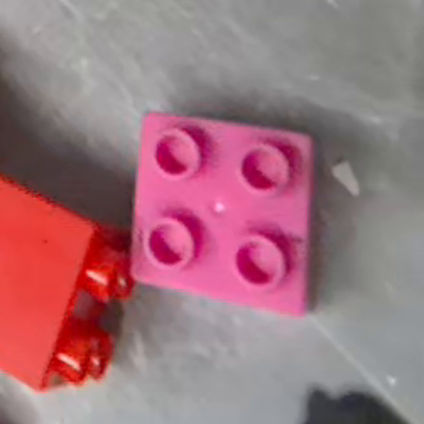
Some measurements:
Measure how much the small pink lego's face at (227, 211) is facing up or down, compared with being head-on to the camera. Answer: 2 deg up.
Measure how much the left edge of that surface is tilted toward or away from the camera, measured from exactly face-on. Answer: 9 deg away.
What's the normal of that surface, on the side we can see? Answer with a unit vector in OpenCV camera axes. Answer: (-0.16, -0.04, -0.99)
